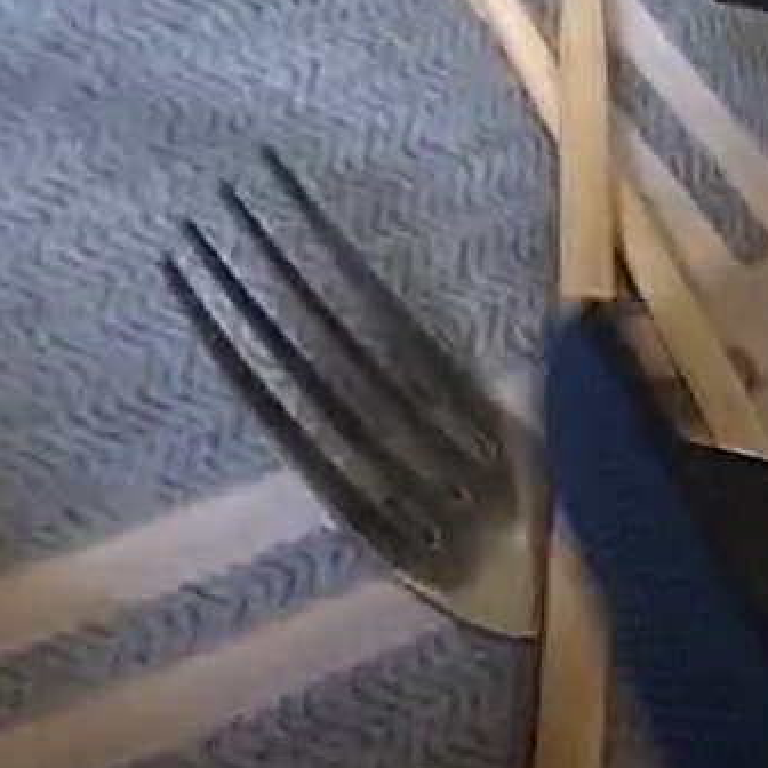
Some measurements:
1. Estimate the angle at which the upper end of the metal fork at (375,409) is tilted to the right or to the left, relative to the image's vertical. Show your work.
Ends: upper (205,190); lower (545,625)
Result: To the left by 38 degrees.
